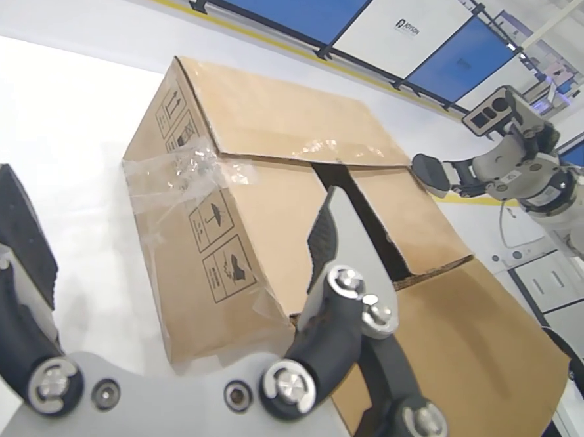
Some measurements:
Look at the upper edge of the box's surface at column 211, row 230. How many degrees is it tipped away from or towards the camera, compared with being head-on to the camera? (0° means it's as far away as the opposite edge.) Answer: Towards by 5°.
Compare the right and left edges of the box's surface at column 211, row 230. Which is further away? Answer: Left.
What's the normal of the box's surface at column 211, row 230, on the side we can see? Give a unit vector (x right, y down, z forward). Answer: x=-0.63, y=0.04, z=-0.78
